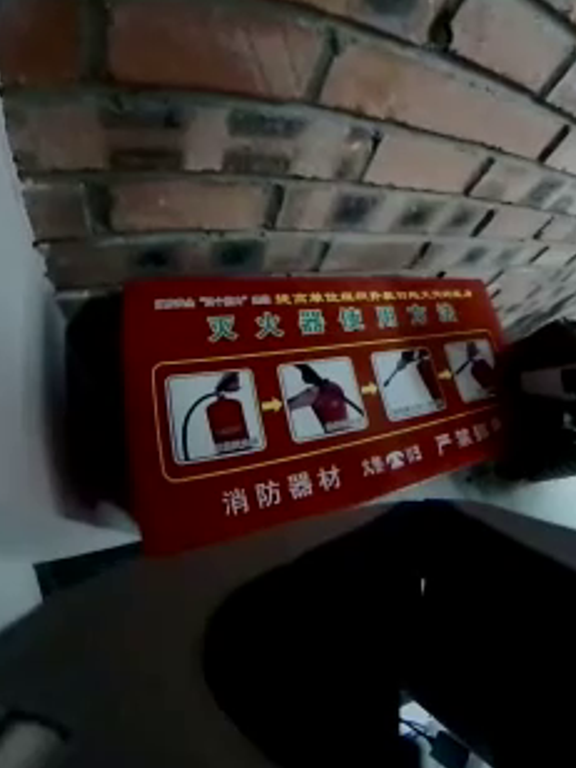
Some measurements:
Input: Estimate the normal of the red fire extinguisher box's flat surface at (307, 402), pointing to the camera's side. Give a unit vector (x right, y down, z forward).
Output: (0.20, -0.31, -0.93)
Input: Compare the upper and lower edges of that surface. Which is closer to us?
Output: lower
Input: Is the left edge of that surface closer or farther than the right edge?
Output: closer
